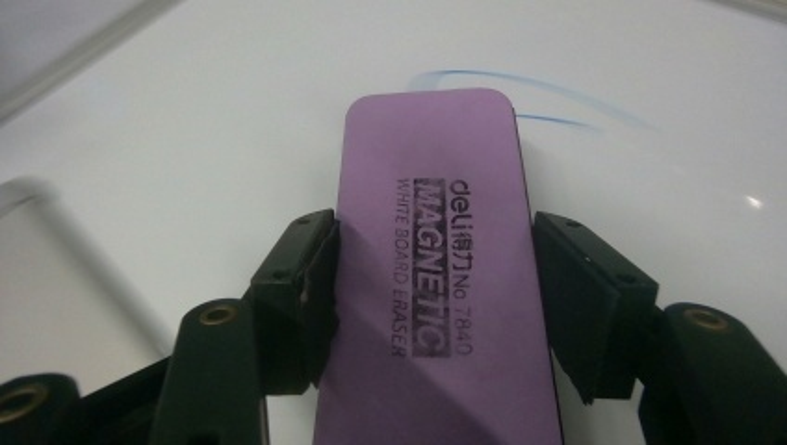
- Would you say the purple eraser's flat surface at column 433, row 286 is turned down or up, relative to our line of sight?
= Up.
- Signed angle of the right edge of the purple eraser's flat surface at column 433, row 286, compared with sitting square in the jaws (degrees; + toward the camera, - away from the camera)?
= 5
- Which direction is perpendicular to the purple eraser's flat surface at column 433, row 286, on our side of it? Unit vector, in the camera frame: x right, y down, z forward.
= (-0.08, -0.41, -0.91)
